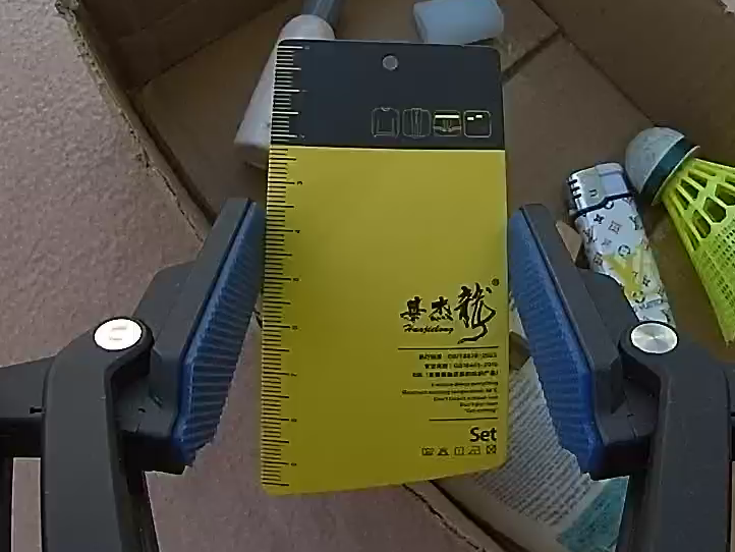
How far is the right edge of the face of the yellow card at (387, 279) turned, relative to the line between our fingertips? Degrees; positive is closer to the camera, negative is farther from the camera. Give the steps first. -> Normal (right, down, forward): [0.00, -0.01, -1.00]
Line between the fingertips: [1.00, 0.01, -0.02]
Result: -1
